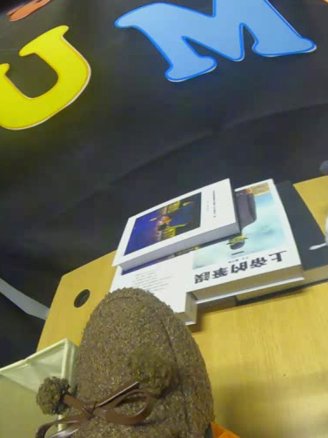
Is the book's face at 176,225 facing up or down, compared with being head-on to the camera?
up
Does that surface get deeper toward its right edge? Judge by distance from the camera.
no
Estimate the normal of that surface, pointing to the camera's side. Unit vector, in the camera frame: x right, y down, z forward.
x=-0.53, y=-0.71, z=-0.46
